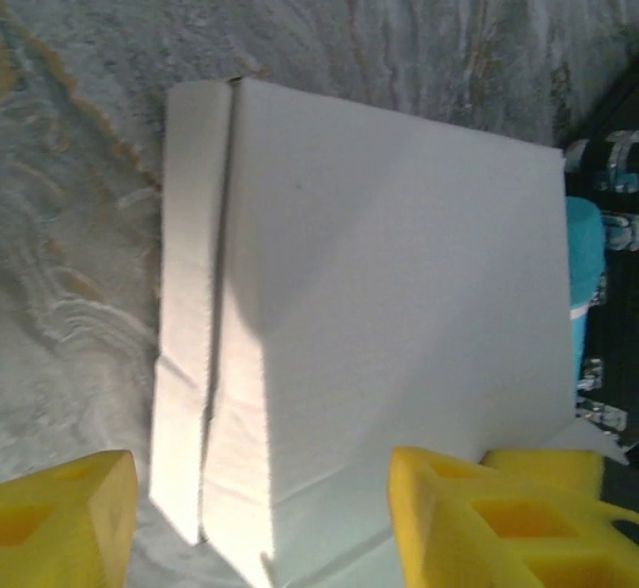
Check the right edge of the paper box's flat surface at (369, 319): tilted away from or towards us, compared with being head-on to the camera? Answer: away from us
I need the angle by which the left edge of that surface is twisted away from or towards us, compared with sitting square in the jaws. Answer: towards us by 39 deg
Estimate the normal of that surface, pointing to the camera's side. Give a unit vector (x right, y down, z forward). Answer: (0.71, 0.05, -0.70)
